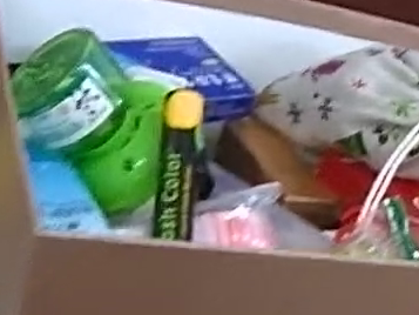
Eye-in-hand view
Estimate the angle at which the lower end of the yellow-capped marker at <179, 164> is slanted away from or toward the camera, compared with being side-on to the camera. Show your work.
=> Ends: lower <173, 241>; upper <186, 87>
Axis, upper to lower (right, down, forward): [-0.08, 0.96, -0.25]
Result: Toward the camera by 14°.
